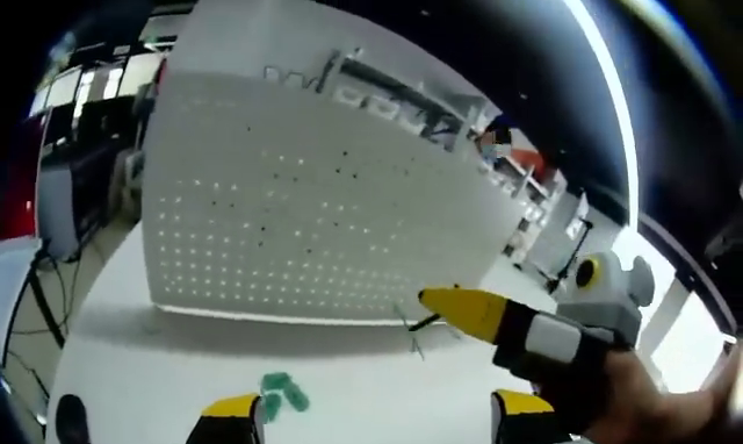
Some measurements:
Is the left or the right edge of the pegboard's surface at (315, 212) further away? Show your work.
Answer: Normal (right, down, forward): [0.35, 0.43, -0.83]
Result: Right
